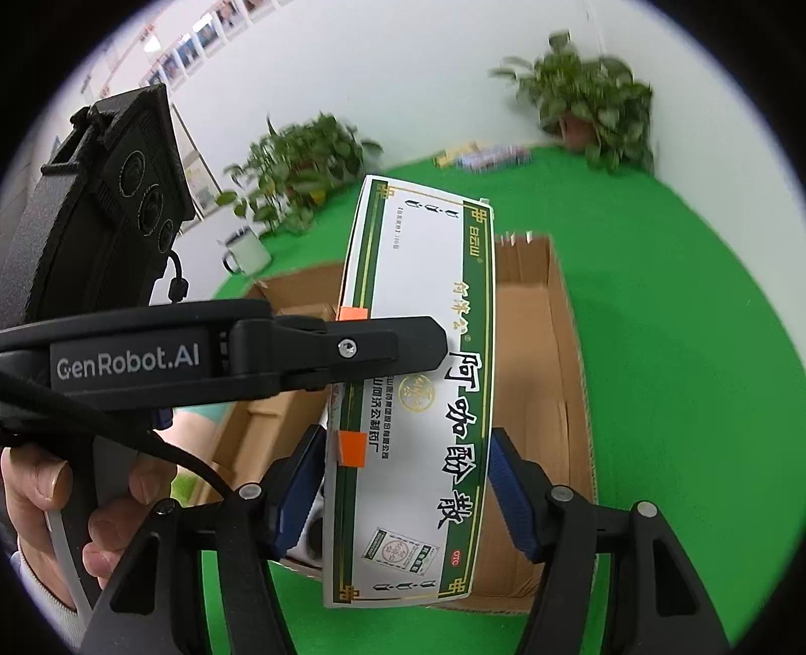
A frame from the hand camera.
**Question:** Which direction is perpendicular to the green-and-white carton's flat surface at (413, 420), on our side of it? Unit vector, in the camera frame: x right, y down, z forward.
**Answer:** (0.26, -0.28, -0.92)

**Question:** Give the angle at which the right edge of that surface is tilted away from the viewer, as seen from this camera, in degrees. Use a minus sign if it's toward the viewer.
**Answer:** 17

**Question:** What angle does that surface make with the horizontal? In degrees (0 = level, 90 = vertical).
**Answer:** 43 degrees

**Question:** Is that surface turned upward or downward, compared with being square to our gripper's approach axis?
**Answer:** Up

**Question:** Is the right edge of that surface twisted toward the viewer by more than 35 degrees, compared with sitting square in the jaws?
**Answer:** No

